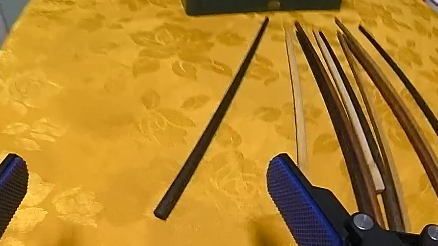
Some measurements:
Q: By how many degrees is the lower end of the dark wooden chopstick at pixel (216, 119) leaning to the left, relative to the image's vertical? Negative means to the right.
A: 29
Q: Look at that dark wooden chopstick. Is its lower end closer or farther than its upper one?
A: Closer
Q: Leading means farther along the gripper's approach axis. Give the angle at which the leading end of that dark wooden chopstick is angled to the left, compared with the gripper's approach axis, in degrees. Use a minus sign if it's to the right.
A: -34
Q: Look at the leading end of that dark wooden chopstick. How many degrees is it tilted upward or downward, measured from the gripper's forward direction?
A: Up by 26°
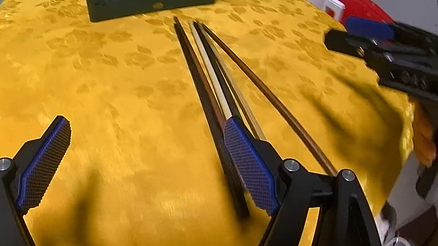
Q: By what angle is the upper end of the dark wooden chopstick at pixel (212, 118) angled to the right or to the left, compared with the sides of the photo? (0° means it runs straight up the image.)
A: Left by 19°
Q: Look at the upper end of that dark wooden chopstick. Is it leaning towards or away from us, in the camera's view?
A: Away
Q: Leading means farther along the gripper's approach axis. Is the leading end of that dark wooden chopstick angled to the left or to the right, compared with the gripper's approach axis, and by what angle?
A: Left by 5°
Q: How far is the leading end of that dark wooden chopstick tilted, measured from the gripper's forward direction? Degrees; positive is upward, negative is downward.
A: 23
